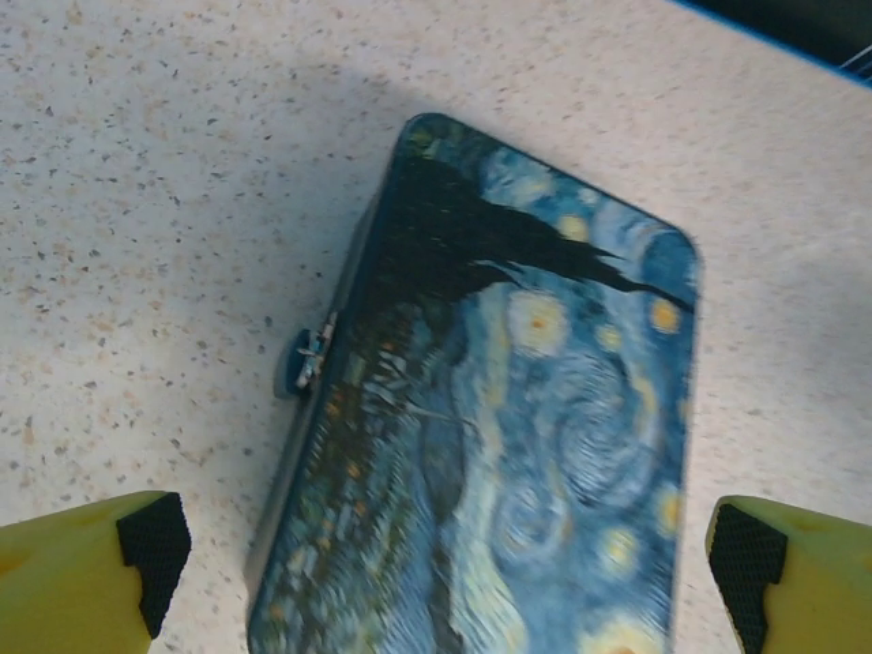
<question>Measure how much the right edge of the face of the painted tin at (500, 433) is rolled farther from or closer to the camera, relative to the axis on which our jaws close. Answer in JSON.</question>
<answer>{"direction": "farther", "degrees": 22}</answer>
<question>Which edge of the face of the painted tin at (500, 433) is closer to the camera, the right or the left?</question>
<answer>Left</answer>
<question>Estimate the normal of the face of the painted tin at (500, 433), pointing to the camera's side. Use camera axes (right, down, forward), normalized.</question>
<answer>x=0.35, y=-0.22, z=-0.91</answer>
